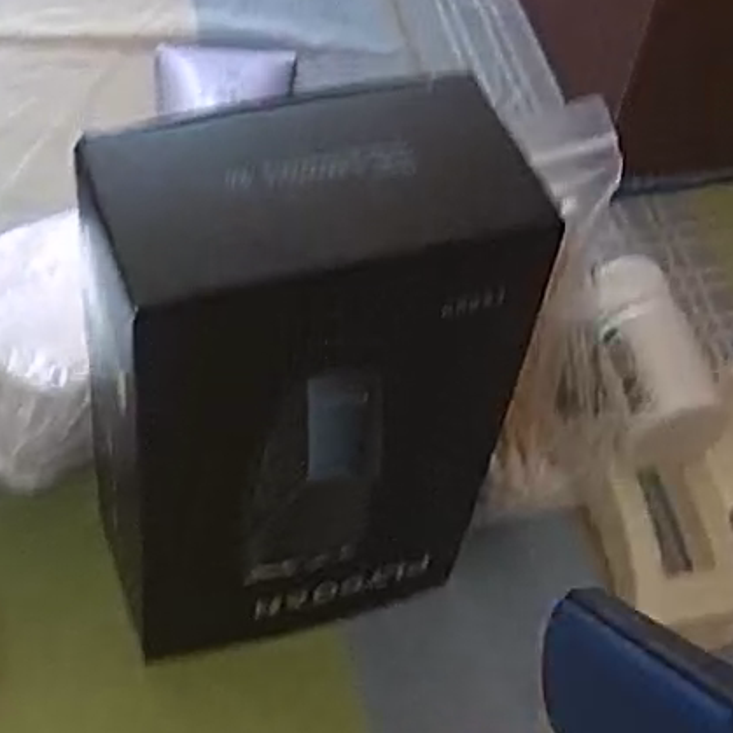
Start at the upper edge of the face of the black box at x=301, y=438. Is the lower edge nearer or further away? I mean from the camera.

Further away

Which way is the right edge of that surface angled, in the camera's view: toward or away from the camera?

Away from the camera

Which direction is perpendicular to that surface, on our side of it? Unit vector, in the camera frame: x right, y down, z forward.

[0.35, 0.74, -0.58]

